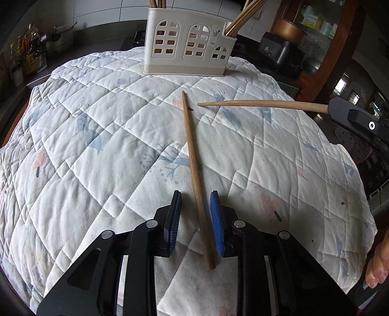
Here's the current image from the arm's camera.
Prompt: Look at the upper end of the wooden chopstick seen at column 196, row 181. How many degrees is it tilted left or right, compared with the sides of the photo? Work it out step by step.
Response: Ends: upper column 182, row 91; lower column 211, row 270
Result: 9° left

